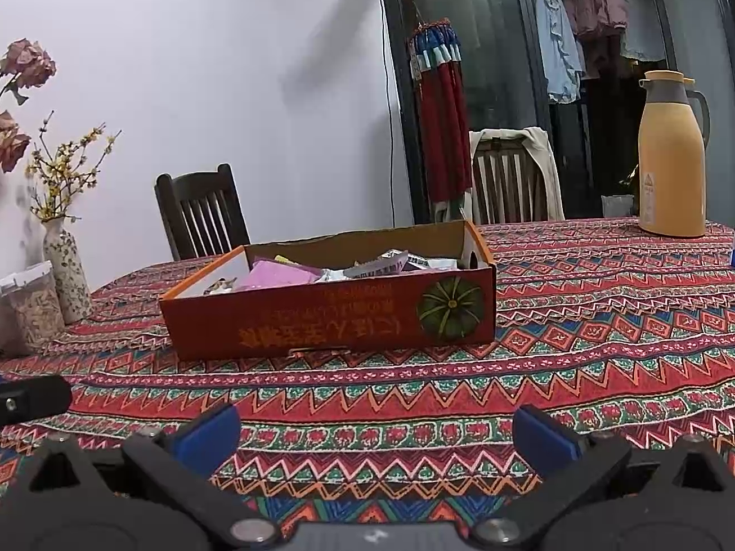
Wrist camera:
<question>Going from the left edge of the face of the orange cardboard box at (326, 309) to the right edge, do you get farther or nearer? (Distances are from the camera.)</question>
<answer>Nearer.</answer>
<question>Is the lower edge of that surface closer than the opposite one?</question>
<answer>Nope.</answer>
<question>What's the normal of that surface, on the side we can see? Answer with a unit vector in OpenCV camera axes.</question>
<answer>[-0.12, 0.36, -0.93]</answer>
